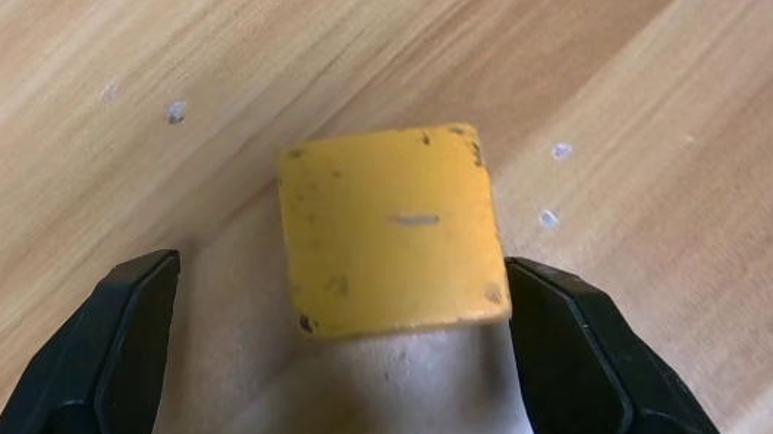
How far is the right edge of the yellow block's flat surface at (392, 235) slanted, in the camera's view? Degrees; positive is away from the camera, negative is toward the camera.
1
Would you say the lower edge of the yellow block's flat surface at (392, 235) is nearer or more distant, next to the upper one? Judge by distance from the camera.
nearer
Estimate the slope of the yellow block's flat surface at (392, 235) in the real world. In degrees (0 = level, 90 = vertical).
2 deg
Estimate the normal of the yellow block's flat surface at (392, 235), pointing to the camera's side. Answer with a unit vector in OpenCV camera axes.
x=0.01, y=-0.21, z=-0.98
